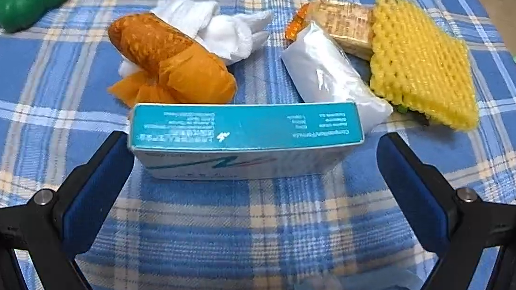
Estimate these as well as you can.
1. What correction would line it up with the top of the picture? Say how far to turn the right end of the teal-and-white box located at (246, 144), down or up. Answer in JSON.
{"turn": "down", "degrees": 1}
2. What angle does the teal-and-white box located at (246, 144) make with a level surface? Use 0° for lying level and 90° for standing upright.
1 deg.
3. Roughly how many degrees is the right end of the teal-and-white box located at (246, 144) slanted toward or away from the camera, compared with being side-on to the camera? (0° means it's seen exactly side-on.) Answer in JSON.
{"direction": "away", "degrees": 6}
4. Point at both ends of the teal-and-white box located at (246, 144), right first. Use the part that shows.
(363, 138) and (129, 140)
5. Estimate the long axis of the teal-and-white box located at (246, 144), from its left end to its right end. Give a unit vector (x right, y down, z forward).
x=0.99, y=-0.02, z=0.13
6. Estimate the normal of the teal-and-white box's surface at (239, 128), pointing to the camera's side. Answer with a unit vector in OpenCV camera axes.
x=0.11, y=-0.27, z=-0.96
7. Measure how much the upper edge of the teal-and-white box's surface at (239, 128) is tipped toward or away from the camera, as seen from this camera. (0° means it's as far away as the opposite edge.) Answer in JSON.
{"direction": "away", "degrees": 19}
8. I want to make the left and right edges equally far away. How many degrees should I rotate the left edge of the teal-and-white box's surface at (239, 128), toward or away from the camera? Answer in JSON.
{"turn": "away", "degrees": 3}
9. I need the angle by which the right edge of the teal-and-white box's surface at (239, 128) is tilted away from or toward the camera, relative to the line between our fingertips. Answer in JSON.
{"direction": "away", "degrees": 5}
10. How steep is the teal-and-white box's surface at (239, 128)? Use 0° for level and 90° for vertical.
6 deg.
